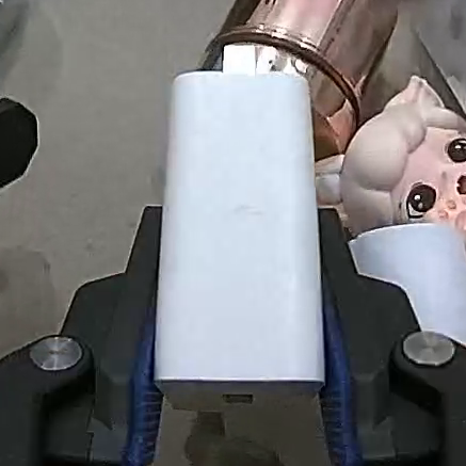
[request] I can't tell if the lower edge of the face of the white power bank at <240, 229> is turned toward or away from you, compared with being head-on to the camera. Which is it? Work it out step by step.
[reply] Normal (right, down, forward): (-0.04, -0.39, -0.92)
Result: toward
